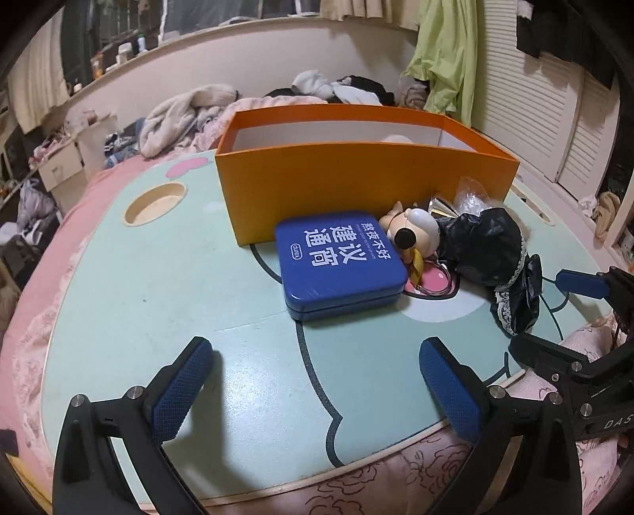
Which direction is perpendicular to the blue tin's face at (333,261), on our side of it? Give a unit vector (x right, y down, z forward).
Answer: [0.00, -0.66, -0.75]
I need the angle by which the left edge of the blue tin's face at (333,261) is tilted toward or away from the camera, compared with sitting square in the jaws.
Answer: 1° away.
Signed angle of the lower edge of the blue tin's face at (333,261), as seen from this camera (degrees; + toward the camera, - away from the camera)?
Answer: 41
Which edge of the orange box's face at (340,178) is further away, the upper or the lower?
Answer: Lower.
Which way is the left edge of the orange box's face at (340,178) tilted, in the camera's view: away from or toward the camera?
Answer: Toward.
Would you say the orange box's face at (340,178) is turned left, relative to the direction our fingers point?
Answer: No.
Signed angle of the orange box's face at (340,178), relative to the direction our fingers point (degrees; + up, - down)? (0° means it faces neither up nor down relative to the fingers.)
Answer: -32
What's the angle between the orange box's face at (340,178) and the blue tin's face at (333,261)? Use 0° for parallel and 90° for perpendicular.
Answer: 86°.
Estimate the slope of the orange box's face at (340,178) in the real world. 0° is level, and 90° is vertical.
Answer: 89°.
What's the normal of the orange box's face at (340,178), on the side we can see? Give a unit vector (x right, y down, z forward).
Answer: [0.18, 0.70, -0.70]
